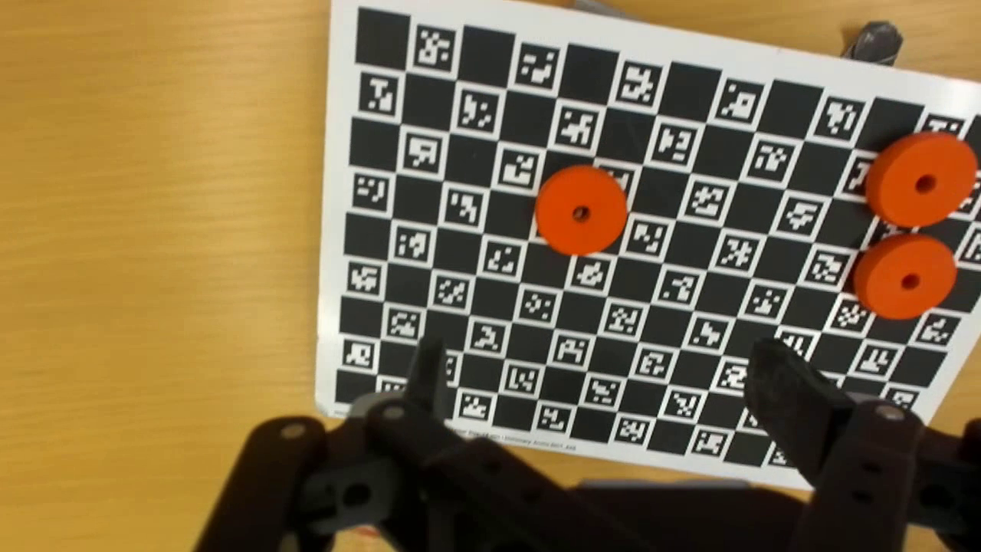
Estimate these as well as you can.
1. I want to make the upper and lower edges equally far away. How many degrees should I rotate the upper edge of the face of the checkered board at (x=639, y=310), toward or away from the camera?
turn it 27 degrees away from the camera
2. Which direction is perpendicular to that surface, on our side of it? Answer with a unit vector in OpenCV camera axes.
(-0.05, 0.39, -0.92)
